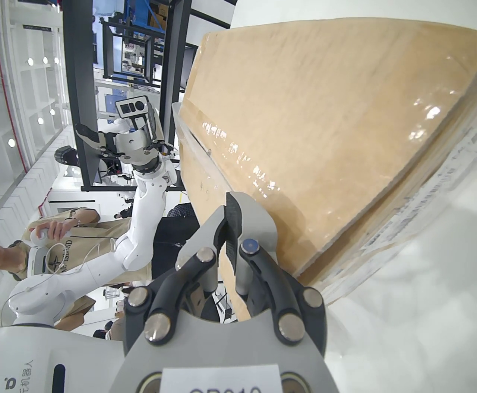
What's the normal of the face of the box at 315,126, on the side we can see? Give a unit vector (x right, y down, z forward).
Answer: x=-0.81, y=-0.07, z=-0.58
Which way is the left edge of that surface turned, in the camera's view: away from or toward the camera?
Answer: away
